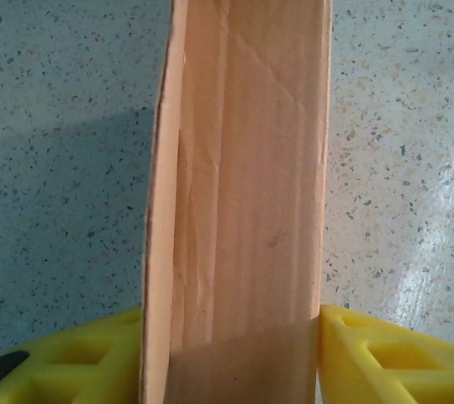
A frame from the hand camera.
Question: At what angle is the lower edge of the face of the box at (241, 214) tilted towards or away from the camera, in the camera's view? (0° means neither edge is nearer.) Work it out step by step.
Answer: Normal (right, down, forward): (-0.03, -0.04, -1.00)
Result: 0°

